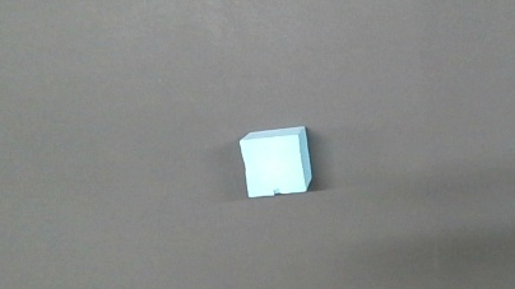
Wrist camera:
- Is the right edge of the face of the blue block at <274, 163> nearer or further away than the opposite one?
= Nearer.
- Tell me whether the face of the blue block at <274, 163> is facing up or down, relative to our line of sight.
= Down.
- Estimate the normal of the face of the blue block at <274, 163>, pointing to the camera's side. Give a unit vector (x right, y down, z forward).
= [-0.20, 0.16, -0.97]
